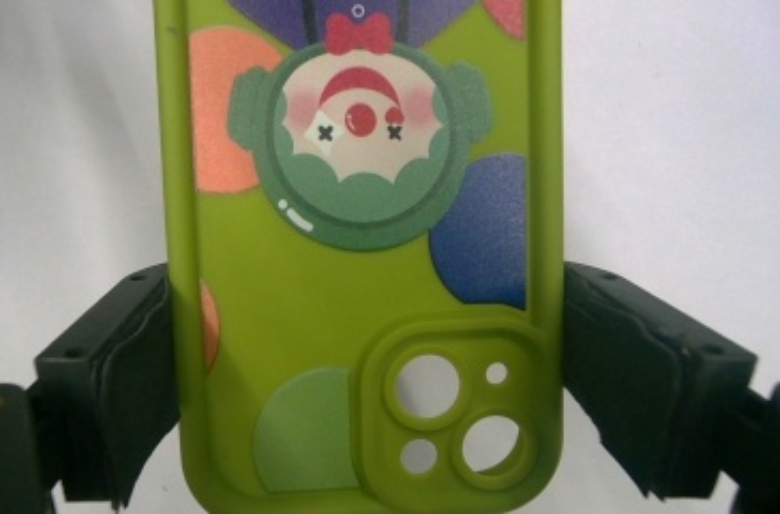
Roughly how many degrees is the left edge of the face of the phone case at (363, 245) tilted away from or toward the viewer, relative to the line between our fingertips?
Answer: Toward by 2 deg
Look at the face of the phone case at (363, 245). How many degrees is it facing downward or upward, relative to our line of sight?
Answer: Down by 4 deg
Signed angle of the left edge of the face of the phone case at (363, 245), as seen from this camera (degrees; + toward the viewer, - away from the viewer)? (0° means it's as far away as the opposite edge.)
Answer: 6
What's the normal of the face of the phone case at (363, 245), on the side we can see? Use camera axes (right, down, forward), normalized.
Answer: x=0.17, y=0.10, z=-0.98
